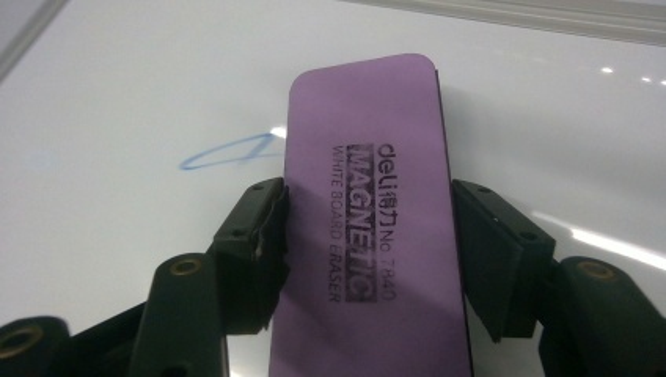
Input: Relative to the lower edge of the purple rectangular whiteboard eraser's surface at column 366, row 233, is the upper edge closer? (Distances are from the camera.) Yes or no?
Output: no
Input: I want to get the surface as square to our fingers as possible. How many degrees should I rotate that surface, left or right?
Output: turn it right by 19 deg
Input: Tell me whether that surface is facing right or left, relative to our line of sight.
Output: left
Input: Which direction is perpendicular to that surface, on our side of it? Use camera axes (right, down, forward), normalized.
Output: (-0.25, -0.31, -0.92)
